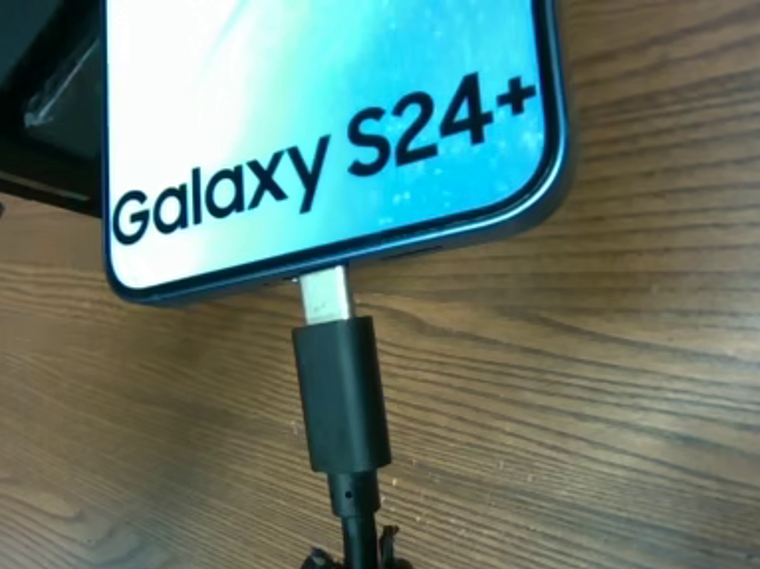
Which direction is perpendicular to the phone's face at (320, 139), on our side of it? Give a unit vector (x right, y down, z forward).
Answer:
(-0.41, -0.14, -0.90)
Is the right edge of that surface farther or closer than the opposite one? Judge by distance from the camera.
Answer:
Closer
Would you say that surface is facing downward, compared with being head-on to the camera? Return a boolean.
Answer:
False
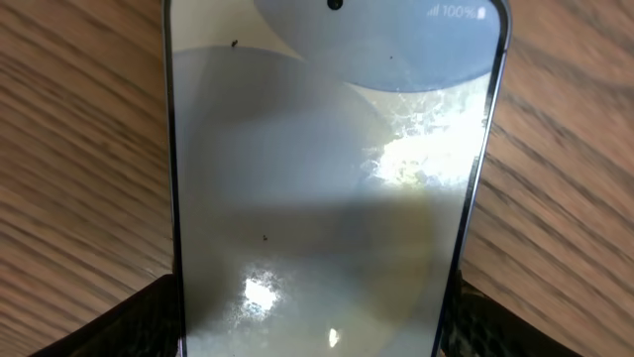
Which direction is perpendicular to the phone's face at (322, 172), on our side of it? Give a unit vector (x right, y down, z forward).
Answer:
(-0.04, 0.27, -0.96)
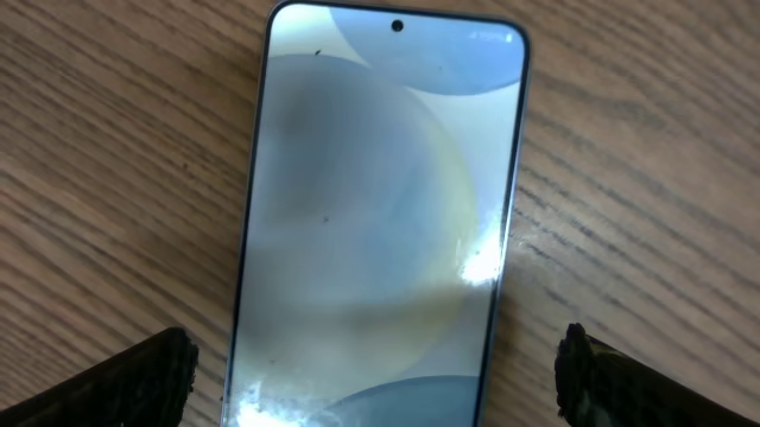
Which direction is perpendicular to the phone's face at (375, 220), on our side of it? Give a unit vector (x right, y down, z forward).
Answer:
(-0.06, 0.03, -1.00)
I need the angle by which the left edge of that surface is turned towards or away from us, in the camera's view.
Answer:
4 degrees away from us
